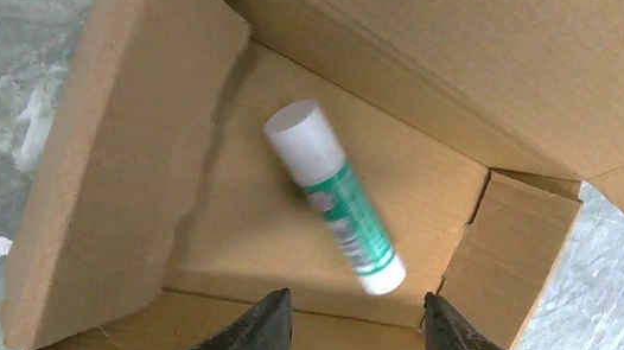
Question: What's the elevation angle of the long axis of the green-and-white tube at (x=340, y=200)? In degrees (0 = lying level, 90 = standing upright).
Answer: 1°

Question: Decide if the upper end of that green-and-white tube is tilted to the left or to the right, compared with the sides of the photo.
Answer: to the left

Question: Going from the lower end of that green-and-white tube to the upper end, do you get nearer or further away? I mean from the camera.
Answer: nearer

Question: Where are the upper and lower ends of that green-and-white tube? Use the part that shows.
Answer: (x=287, y=104) and (x=391, y=292)

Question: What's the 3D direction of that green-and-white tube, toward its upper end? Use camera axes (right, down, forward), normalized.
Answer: (-0.44, -0.78, -0.45)

